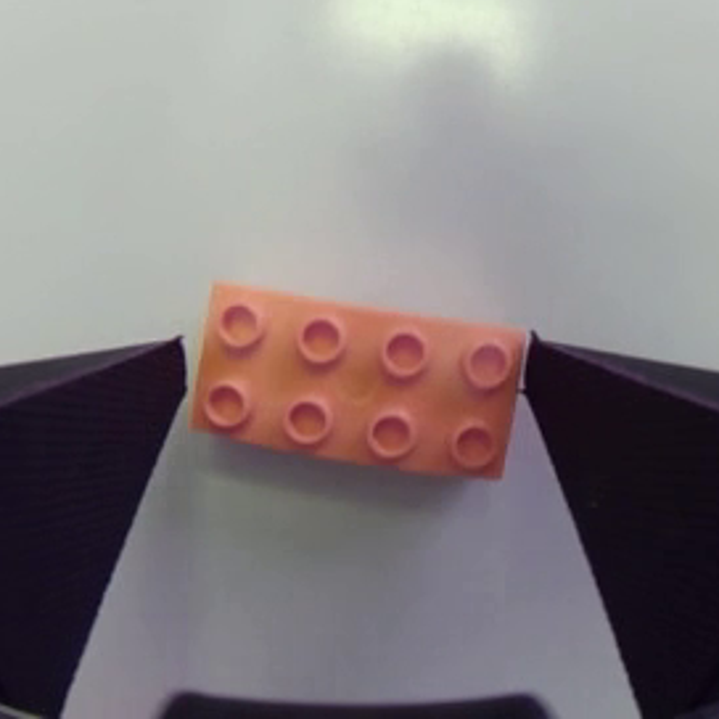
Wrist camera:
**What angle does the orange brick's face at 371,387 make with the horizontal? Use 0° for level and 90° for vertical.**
6 deg

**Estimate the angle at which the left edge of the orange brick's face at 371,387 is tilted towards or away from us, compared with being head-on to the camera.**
Away from us by 4 deg

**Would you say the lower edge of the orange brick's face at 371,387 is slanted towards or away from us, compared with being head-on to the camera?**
Away from us

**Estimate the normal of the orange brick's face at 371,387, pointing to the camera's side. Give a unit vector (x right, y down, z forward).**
[-0.09, 0.11, -0.99]

